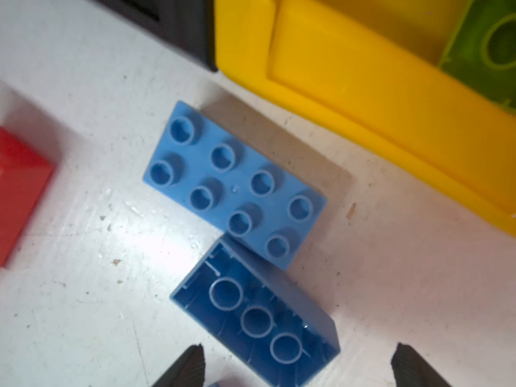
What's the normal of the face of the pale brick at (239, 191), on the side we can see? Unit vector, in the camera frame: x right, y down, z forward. [-0.17, 0.13, -0.98]
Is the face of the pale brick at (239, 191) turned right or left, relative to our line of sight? left
